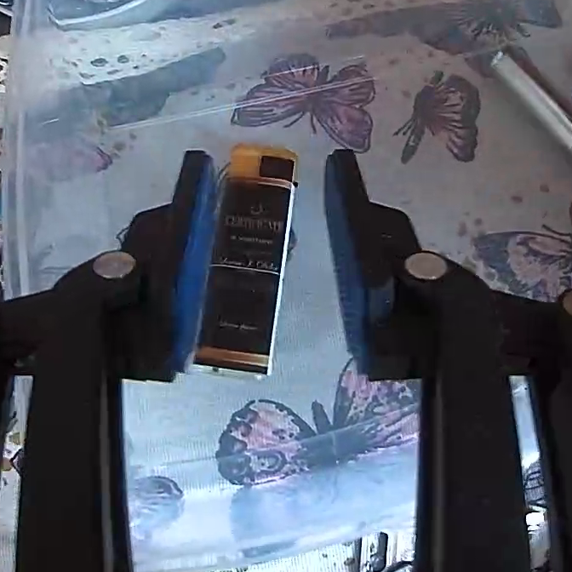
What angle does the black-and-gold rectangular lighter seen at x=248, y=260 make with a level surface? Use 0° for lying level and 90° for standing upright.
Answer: 0°
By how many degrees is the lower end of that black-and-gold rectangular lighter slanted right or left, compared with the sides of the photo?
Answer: left by 9°
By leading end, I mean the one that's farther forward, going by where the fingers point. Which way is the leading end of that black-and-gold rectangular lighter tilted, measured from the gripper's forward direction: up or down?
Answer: up
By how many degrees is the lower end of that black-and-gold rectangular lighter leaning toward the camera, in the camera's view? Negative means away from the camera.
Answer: 17
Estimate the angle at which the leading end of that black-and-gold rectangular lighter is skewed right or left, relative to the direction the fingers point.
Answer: right by 8°
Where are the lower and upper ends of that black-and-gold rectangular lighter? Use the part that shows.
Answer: x=231, y=373 and x=265, y=146
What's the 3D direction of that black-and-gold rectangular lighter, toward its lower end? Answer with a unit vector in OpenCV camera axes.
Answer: [-0.11, 0.96, -0.24]
